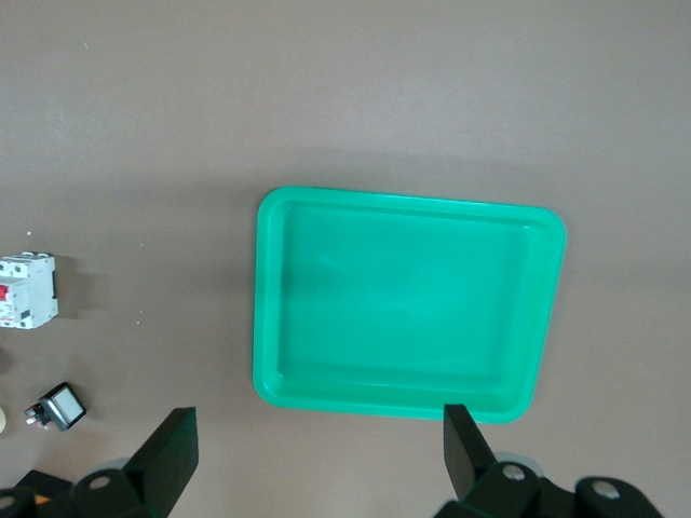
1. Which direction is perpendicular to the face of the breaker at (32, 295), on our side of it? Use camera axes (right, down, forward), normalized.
[0.99, 0.11, -0.01]
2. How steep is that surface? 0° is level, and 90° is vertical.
89°
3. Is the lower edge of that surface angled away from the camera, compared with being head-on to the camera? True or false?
true
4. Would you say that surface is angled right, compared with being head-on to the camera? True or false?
true
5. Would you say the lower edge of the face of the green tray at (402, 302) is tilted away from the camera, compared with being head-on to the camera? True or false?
true
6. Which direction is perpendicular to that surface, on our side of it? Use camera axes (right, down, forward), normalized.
[-0.02, 0.24, -0.97]
